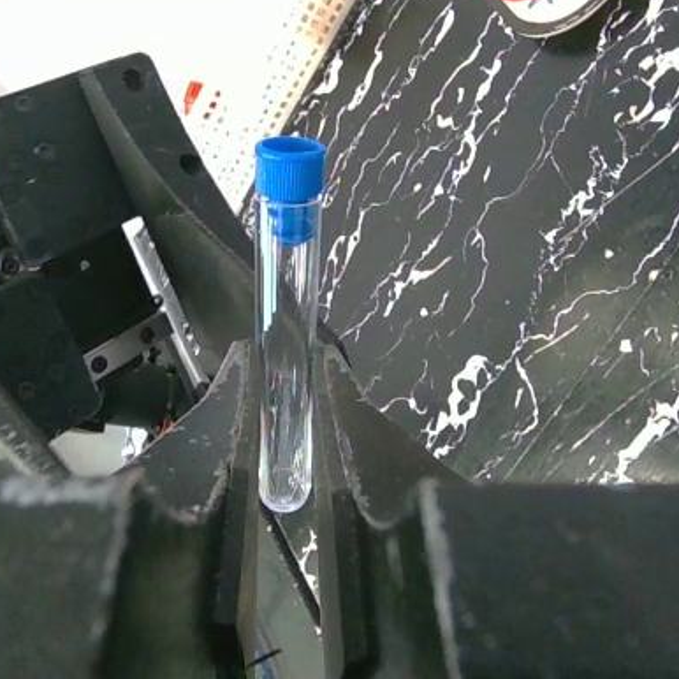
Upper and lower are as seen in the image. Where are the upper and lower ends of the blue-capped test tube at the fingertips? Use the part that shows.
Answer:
<287, 138> and <289, 511>
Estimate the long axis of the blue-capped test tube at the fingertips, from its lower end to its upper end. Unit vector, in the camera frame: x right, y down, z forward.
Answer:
[0.03, -0.82, -0.56]
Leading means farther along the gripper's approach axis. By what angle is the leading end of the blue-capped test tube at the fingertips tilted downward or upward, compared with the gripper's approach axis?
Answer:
68° upward
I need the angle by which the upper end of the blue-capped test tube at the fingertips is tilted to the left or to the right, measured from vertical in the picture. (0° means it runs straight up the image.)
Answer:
0°
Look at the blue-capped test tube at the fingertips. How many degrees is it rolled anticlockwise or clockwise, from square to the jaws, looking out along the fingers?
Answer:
1° clockwise
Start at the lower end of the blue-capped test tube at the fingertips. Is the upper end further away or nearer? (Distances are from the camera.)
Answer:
Nearer
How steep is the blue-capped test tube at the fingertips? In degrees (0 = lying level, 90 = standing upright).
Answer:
29°
